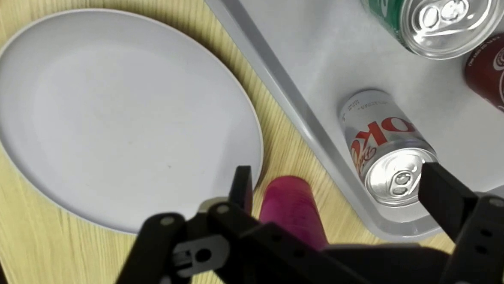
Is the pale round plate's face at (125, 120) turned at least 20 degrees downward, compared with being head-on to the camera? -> yes
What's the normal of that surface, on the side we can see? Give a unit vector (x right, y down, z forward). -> [-0.07, 0.51, -0.86]
